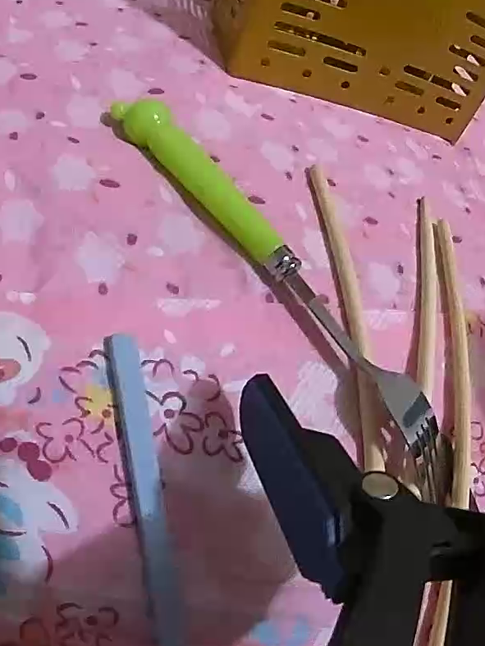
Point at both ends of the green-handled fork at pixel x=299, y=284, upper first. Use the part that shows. x=117, y=99 and x=458, y=482
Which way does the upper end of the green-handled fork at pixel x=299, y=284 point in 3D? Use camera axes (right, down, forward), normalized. (-0.64, -0.75, 0.18)
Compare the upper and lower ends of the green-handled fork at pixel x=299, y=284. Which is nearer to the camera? lower
